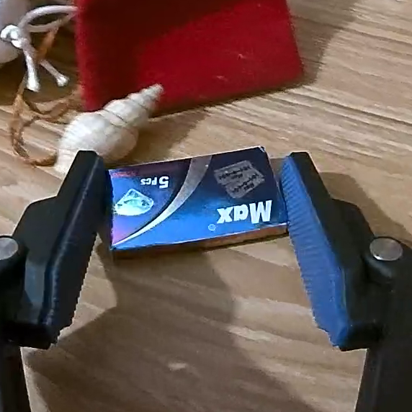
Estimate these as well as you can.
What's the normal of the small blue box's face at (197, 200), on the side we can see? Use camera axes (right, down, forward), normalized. x=0.02, y=-0.38, z=-0.92
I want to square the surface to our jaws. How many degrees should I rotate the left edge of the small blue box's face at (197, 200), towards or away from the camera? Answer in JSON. {"turn": "towards", "degrees": 1}
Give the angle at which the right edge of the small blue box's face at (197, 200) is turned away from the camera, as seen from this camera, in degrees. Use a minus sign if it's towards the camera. 0
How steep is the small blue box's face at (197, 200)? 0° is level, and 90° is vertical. 6°
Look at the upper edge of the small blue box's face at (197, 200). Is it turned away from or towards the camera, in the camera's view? Away
